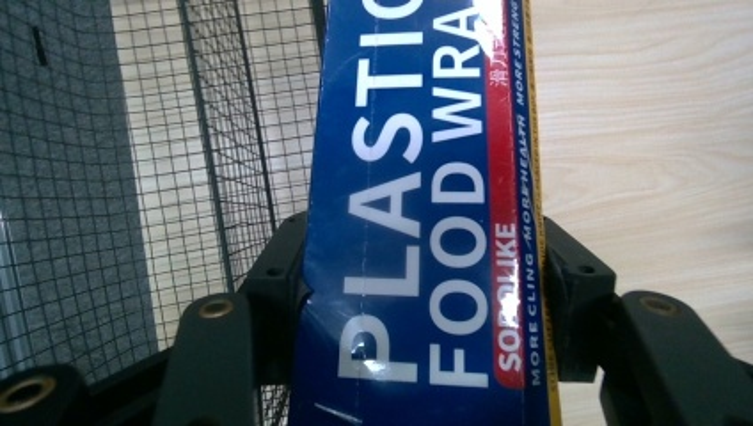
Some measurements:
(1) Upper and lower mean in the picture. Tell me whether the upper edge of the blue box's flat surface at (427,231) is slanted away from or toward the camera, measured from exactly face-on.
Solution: Away from the camera
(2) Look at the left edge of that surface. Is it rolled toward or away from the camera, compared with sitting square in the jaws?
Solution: Away from the camera
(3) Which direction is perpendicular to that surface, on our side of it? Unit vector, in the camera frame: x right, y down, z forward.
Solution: [-0.14, -0.27, -0.95]
